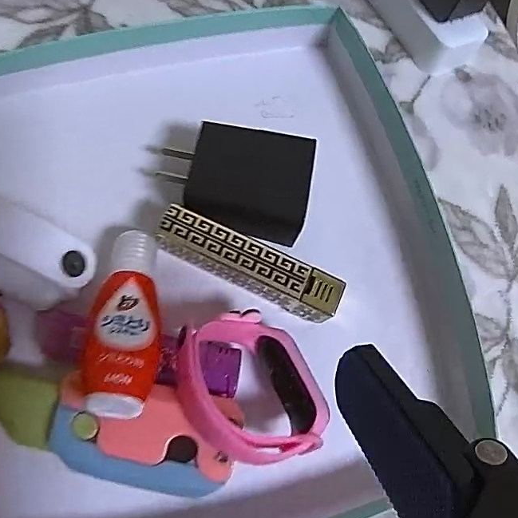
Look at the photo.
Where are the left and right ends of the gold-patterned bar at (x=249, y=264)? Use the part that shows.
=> (x=159, y=220) and (x=338, y=308)
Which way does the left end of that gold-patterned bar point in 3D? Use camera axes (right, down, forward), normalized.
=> (-0.90, -0.44, -0.06)
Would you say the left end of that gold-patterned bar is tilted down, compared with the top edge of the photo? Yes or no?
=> No.
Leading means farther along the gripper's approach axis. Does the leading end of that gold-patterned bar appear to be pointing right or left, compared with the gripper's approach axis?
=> Left.
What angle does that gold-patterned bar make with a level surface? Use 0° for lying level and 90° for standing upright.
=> 1°.
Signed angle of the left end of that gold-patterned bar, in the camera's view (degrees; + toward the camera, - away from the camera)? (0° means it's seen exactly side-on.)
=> 3
